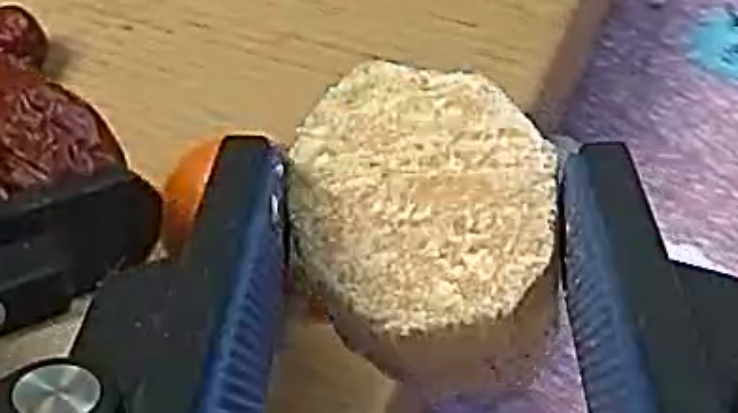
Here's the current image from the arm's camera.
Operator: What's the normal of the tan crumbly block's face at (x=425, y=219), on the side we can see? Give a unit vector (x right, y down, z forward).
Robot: [-0.16, -0.29, -0.94]
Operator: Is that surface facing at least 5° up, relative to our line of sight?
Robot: Yes
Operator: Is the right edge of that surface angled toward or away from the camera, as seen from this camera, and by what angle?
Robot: 7° toward the camera
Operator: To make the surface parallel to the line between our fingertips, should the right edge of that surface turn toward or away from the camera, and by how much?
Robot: Turn it 7° away from the camera
